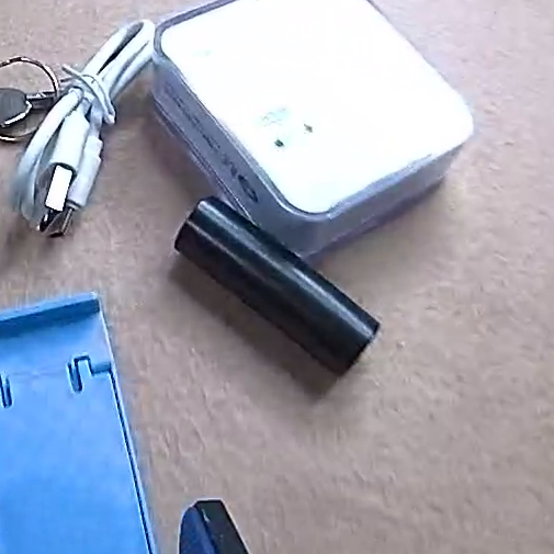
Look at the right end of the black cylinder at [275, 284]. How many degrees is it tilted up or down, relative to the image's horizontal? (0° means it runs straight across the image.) down by 38 degrees
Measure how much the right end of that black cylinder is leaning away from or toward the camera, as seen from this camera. toward by 4 degrees
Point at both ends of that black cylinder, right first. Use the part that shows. [363, 354] and [186, 217]
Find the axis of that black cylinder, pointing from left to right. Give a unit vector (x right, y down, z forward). x=0.80, y=0.60, z=-0.07
